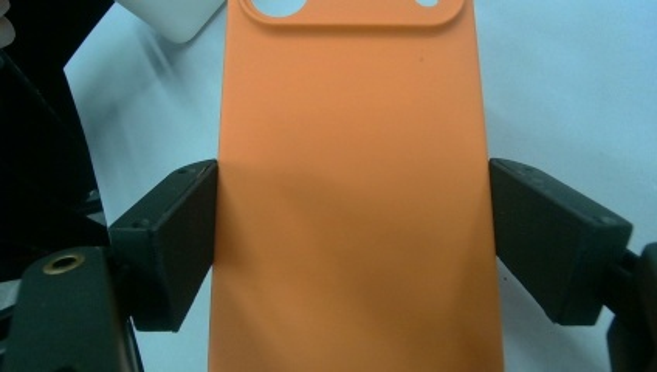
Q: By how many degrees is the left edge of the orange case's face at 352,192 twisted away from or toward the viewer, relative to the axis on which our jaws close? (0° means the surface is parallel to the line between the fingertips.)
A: 1° toward the viewer
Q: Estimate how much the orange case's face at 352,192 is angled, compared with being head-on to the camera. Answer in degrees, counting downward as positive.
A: -6
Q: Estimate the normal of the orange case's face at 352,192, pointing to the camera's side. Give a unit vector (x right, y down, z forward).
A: x=0.02, y=-0.12, z=-0.99
